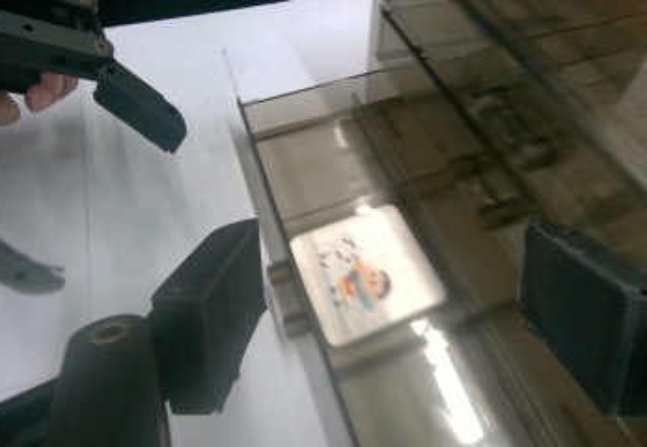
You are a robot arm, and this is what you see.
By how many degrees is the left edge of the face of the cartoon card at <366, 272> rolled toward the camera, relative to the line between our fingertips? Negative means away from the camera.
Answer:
3
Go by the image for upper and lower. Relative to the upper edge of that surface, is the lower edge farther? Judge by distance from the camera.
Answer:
Nope.
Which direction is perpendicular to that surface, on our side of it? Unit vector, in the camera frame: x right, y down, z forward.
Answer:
[-0.01, -0.53, -0.85]
